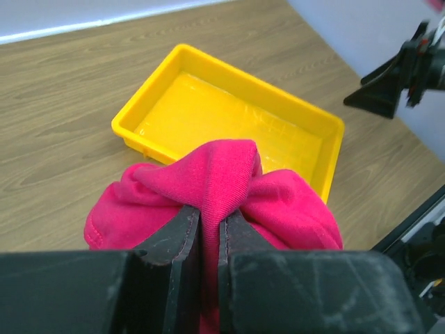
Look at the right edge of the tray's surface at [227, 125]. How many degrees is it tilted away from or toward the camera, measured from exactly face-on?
15° away from the camera.

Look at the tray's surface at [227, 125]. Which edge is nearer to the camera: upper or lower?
The lower edge.

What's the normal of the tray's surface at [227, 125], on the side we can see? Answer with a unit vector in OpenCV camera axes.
(0.20, -0.46, -0.87)

